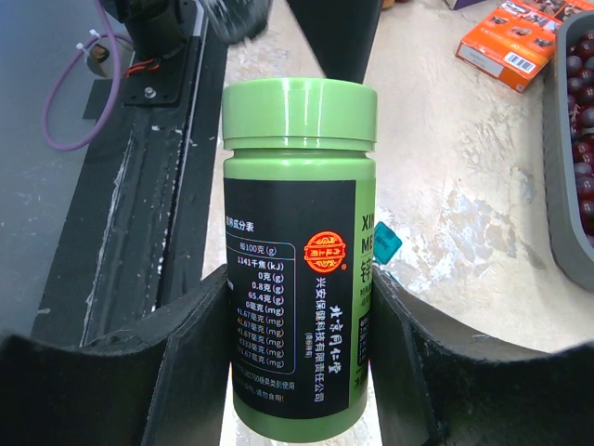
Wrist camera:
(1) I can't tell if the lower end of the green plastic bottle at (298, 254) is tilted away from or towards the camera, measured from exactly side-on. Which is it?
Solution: Away from the camera.
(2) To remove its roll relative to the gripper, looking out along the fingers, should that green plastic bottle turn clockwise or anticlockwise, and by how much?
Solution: Turn it anticlockwise by 1°.
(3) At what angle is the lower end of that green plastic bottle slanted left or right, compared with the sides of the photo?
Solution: 0°.
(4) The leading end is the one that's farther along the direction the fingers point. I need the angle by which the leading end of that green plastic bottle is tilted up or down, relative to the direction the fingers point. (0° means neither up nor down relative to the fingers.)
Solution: Up by 51°.
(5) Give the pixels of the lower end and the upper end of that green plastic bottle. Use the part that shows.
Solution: (296, 441) and (299, 78)
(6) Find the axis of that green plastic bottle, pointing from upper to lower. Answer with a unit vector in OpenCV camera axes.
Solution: x=-0.01, y=0.98, z=0.18
